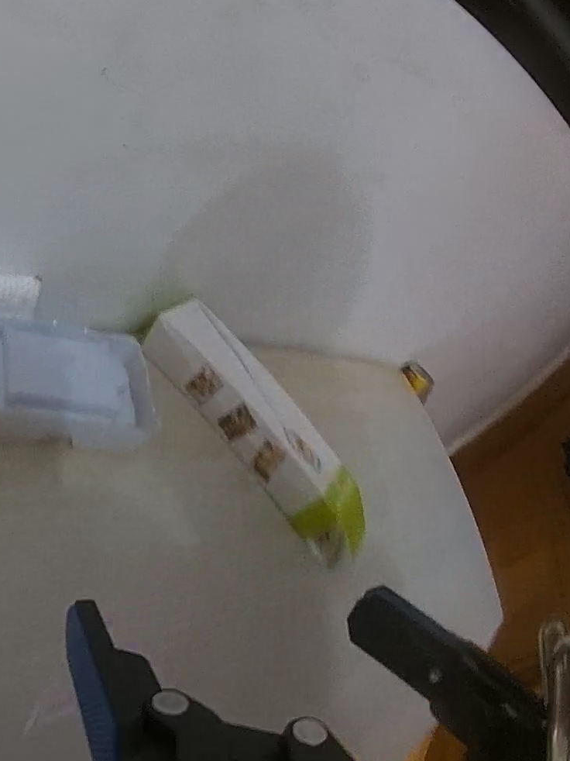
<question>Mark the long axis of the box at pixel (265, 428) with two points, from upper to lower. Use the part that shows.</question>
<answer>(160, 314) and (355, 552)</answer>
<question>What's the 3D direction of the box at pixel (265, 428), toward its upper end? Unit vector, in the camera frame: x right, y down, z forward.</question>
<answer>x=-0.67, y=-0.74, z=-0.03</answer>
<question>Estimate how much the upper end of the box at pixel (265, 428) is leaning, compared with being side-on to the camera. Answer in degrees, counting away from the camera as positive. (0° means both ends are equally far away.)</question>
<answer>-5</answer>
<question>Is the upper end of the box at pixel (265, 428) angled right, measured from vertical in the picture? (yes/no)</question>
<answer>no</answer>
